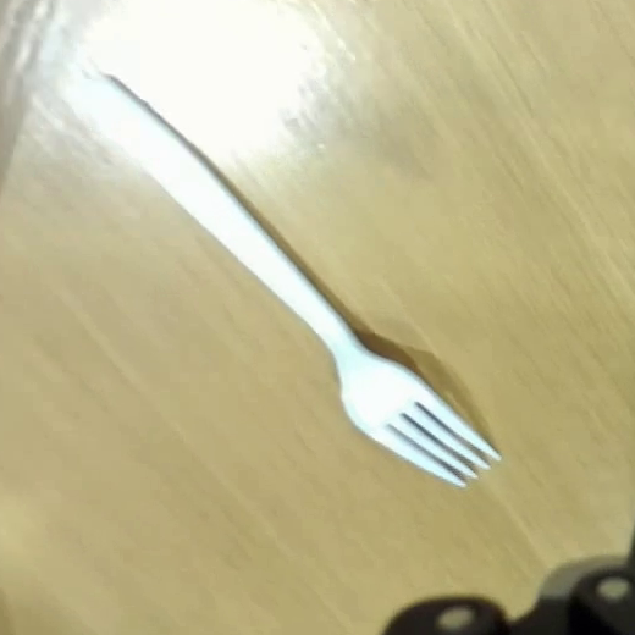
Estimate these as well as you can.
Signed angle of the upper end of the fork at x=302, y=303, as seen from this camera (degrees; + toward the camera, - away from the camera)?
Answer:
-9
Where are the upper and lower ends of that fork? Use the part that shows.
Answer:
x=97, y=78 and x=468, y=486
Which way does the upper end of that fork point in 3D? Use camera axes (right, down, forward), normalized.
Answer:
(-0.63, -0.77, 0.13)
